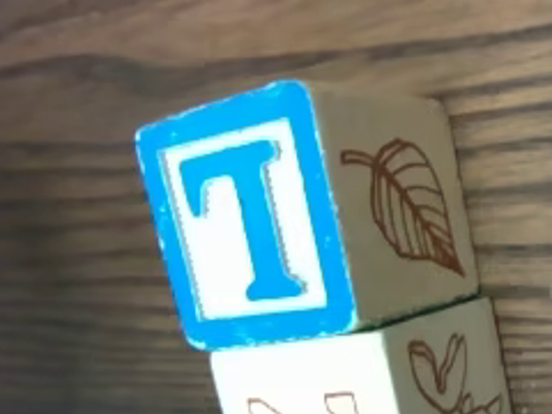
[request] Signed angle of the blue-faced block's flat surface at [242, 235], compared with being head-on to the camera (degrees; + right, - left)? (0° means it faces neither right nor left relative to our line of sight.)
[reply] -45
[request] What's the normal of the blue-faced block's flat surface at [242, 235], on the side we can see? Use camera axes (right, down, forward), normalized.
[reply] x=-0.68, y=0.06, z=-0.73
